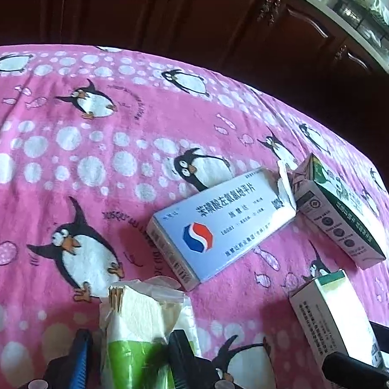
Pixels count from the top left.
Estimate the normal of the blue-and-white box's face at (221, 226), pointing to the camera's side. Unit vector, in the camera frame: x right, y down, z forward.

x=0.38, y=-0.55, z=-0.74

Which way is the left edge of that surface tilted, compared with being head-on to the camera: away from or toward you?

Toward

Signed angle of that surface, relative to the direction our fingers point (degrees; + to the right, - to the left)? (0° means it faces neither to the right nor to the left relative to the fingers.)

10

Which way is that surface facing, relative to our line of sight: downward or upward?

Up

